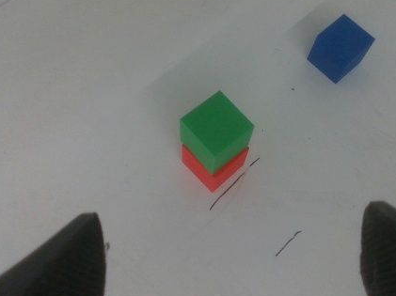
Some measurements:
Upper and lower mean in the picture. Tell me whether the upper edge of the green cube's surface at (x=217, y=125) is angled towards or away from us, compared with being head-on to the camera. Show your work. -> Normal (right, down, forward): x=0.04, y=-0.23, z=-0.97
Result: Away.
